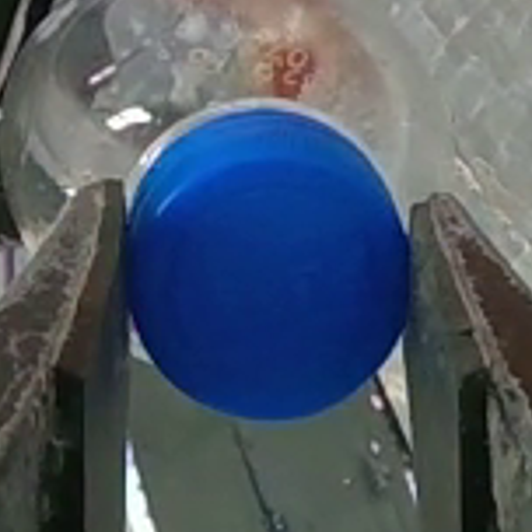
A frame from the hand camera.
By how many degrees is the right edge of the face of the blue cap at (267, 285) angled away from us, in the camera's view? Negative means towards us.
-2
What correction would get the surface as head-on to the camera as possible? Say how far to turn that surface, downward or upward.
Turn it upward by 15°
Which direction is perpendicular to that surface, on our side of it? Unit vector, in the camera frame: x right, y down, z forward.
[-0.03, 0.24, -0.97]
